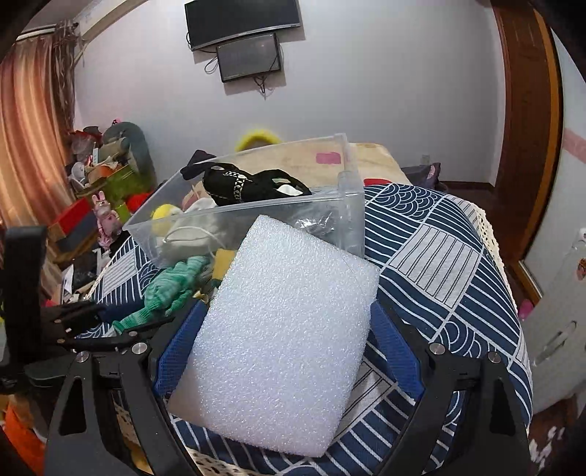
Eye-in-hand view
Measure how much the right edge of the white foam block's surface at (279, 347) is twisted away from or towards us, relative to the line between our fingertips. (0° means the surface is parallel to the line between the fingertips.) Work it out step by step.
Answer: Normal (right, down, forward): x=0.20, y=-0.52, z=-0.83
Line between the fingertips: x=1.00, y=0.00, z=0.03
Result: Away by 10°
